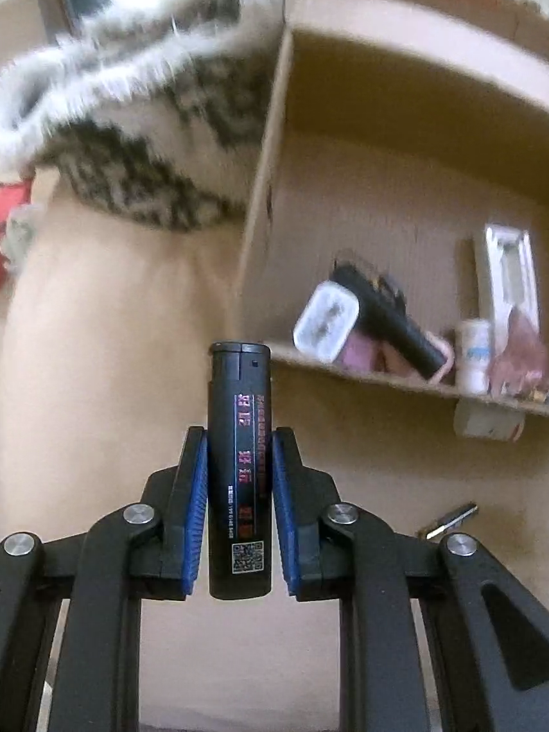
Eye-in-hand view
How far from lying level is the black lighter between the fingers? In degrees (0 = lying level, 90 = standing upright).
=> 11°
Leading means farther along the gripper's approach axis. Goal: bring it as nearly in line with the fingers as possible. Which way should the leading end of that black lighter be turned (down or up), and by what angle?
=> turn it down by 61°
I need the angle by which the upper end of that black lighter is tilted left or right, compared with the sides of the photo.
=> 0°
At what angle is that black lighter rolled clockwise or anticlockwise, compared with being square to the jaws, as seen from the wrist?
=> 0°
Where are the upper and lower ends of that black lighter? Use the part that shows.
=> (239, 342) and (240, 599)
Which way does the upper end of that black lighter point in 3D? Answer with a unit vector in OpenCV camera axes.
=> [-0.02, -0.99, 0.16]
